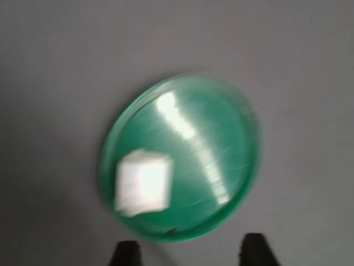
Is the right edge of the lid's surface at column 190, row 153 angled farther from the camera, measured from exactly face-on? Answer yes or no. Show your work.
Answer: Normal (right, down, forward): x=0.32, y=0.16, z=-0.93
Result: yes
